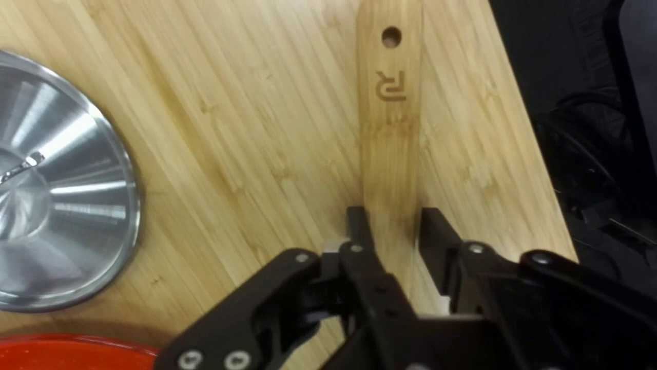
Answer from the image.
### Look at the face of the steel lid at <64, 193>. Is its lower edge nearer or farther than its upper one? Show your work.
Normal (right, down, forward): x=0.03, y=0.26, z=-0.97
Result: farther

